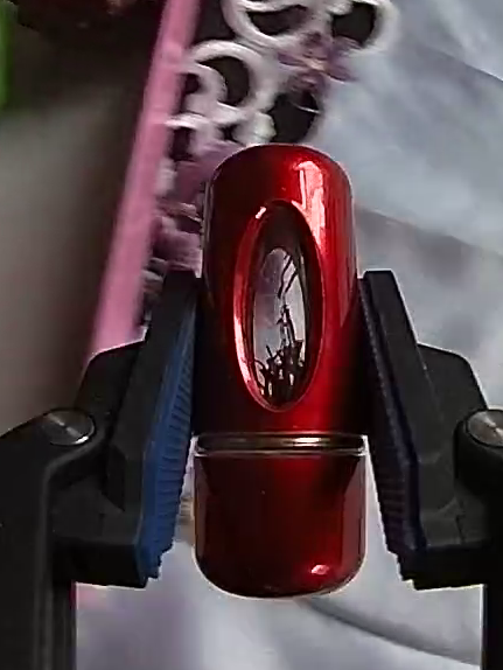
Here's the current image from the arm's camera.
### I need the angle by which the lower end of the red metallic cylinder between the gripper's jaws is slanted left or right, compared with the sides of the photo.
1 degree left

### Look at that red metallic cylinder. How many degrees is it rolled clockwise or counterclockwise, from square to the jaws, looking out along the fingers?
1 degree clockwise

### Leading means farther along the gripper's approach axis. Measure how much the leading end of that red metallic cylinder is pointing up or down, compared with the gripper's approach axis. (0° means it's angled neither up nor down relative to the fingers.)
55 degrees up

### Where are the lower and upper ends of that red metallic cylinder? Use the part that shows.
(276, 595) and (281, 145)

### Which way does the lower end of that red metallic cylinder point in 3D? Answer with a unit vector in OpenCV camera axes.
(-0.02, 1.00, -0.03)

